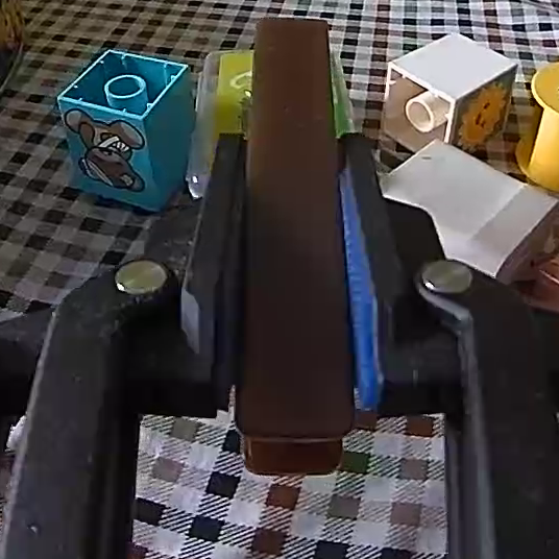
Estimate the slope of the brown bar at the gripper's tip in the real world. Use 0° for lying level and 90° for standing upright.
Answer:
9°
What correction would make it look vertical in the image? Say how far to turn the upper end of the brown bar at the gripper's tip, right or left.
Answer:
turn it 1° right
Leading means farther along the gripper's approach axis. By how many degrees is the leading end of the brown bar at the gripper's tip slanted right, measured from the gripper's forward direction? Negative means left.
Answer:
0
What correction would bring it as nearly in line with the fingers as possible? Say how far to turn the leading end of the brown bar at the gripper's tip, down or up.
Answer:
turn it 19° down
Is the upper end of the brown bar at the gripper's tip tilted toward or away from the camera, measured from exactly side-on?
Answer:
away
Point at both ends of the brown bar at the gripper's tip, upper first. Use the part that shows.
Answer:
x=292, y=18 and x=296, y=473
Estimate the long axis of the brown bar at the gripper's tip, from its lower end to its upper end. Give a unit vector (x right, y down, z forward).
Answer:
[0.01, -0.87, 0.50]
